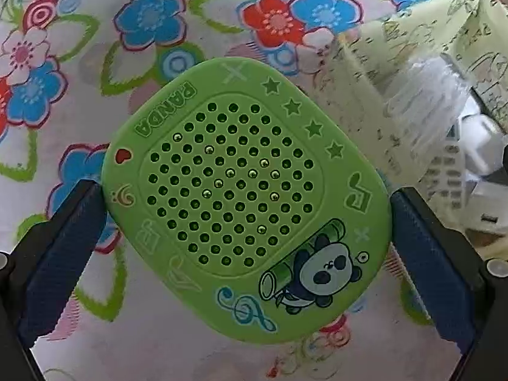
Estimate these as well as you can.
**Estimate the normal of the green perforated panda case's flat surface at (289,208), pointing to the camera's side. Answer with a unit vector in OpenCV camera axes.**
[0.02, -0.02, -1.00]

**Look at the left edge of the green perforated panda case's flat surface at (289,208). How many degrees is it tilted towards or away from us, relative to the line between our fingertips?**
Away by 1 degree.

